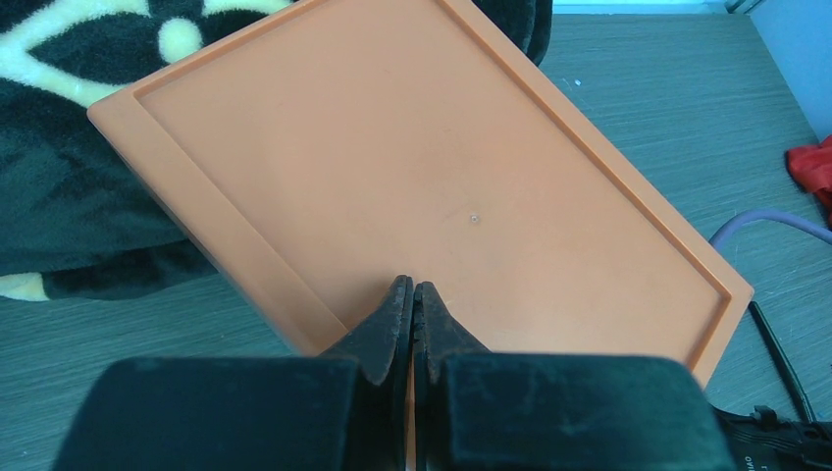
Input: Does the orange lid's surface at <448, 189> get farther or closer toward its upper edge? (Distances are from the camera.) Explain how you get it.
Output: Normal (right, down, forward): x=0.24, y=-0.30, z=-0.92
Result: farther
